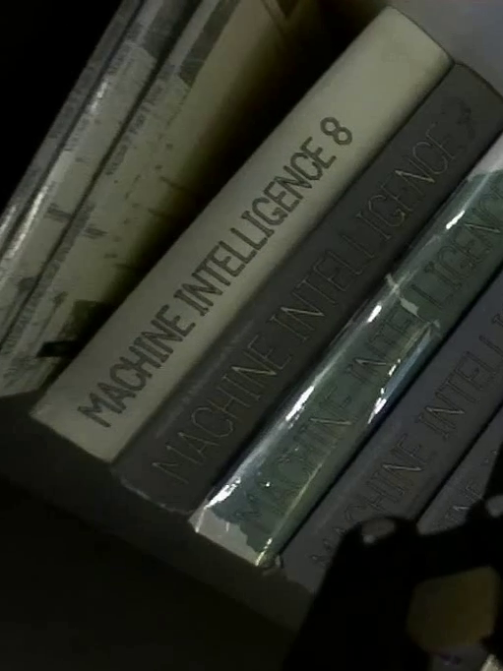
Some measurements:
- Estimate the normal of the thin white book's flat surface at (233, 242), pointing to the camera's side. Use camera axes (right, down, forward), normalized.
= [-0.25, 0.03, -0.97]
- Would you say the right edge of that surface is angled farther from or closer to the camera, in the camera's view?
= closer to the camera
